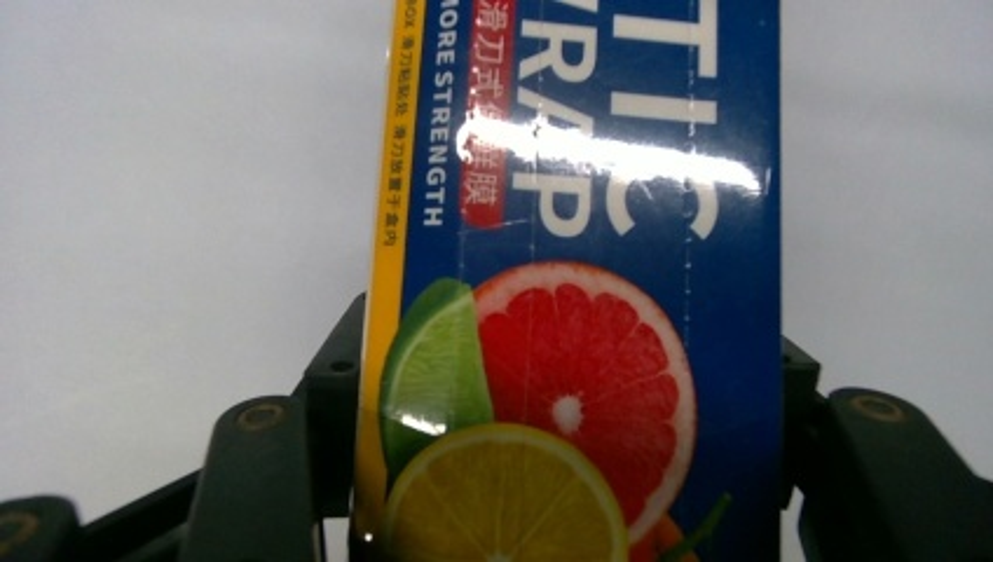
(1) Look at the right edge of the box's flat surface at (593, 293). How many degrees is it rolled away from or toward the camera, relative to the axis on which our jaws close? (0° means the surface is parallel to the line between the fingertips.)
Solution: 1 deg away from the camera
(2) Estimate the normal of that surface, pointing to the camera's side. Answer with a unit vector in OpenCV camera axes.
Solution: x=0.02, y=-0.13, z=-0.99
